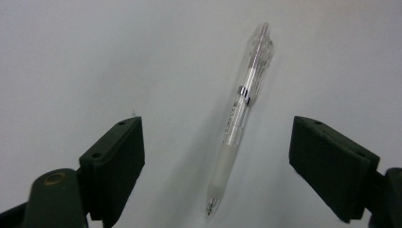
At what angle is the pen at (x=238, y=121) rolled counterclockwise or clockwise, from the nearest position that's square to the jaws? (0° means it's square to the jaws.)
22° clockwise
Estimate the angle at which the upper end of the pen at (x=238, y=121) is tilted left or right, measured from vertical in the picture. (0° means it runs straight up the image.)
18° right
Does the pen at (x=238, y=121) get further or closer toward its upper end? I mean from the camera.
Further
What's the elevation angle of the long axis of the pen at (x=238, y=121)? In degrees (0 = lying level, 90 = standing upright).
4°
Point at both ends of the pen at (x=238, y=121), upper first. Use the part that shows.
(x=270, y=24) and (x=206, y=216)
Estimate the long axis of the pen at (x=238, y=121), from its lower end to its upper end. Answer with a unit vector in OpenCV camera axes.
(0.34, -0.93, 0.17)
